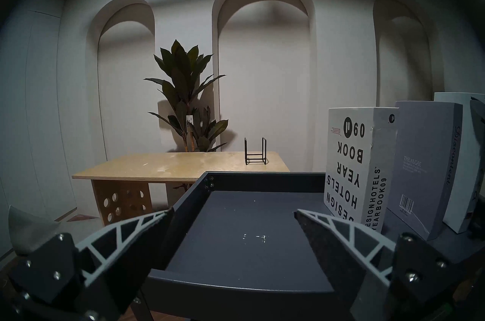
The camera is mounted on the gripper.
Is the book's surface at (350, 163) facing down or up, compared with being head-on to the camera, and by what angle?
down by 6°

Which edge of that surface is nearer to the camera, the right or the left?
right

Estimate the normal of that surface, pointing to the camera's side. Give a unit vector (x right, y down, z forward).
x=-1.00, y=0.05, z=0.02

